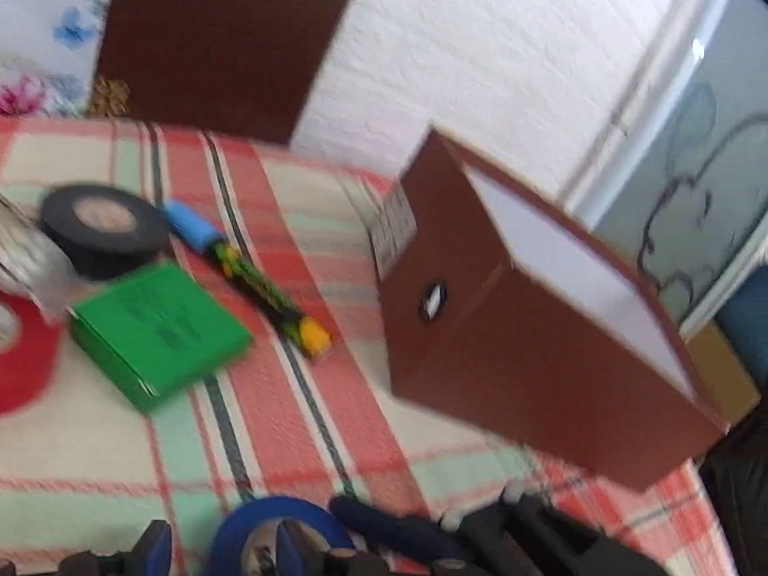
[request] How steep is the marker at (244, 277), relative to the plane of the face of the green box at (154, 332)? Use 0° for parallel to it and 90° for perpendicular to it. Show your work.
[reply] Ends: right (323, 353); left (163, 203)
Axis, left to right (right, down, forward): (0.72, 0.66, -0.23)
Other normal: (0.50, -0.71, -0.50)
Result: 1 degree
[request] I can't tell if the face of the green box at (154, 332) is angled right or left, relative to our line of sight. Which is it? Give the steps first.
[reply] Normal (right, down, forward): (0.50, -0.71, -0.50)
Result: right
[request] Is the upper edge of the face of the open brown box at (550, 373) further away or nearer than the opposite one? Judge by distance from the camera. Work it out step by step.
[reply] Normal (right, down, forward): (0.06, 0.62, -0.78)
Result: nearer
